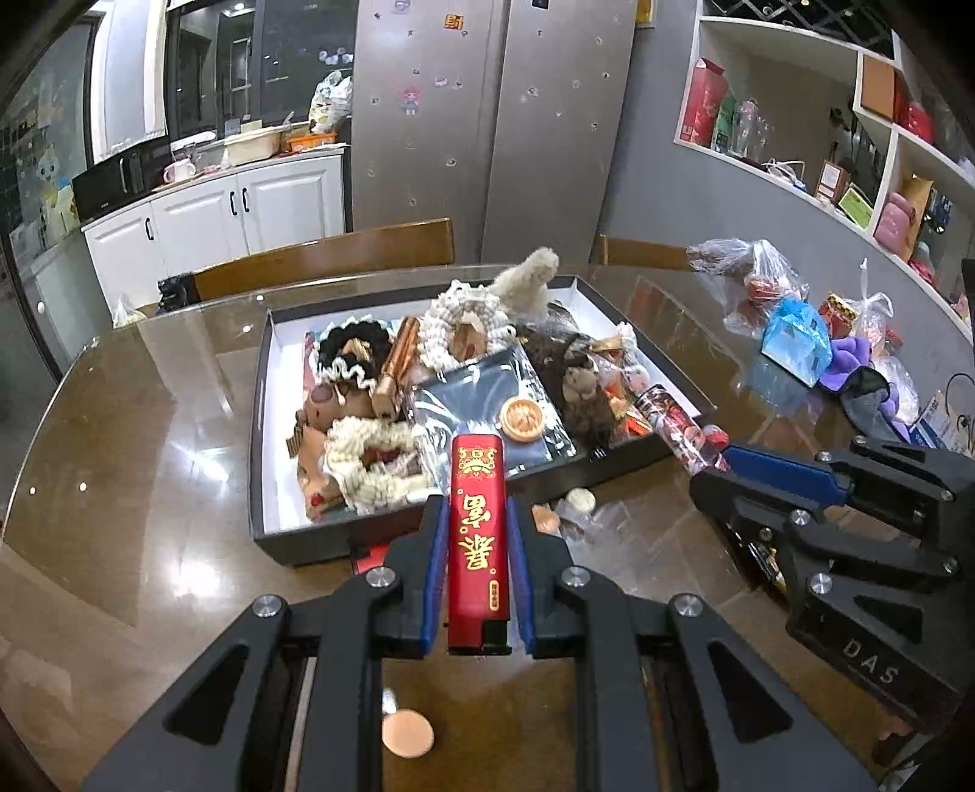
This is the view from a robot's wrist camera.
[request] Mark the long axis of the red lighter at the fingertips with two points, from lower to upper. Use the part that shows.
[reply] (x=479, y=654) and (x=476, y=434)
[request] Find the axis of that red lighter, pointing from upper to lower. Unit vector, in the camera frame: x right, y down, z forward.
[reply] [0.03, 0.79, -0.62]
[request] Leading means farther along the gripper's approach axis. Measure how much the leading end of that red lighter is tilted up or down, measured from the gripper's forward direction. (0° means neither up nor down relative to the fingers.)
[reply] Up by 38 deg.
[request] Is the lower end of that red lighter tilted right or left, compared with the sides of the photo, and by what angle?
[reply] Right by 1 deg.
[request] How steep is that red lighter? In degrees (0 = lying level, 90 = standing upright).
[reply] 7 deg.
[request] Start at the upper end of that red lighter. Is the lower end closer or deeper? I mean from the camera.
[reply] Closer.
